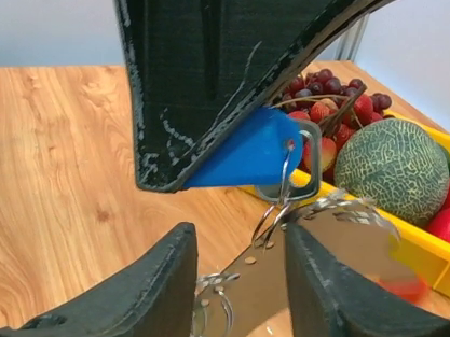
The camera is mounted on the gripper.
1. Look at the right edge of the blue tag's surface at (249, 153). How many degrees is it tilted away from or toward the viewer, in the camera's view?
Toward the viewer by 8°.
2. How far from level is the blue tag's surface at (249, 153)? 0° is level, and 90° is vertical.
71°.
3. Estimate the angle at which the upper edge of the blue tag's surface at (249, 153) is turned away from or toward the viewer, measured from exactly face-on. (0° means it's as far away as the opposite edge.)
Toward the viewer by 12°.
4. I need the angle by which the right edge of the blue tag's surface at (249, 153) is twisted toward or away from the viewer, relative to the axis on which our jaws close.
Toward the viewer by 8°.
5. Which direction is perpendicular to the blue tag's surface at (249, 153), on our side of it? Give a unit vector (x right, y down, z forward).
(-0.19, 0.23, -0.95)
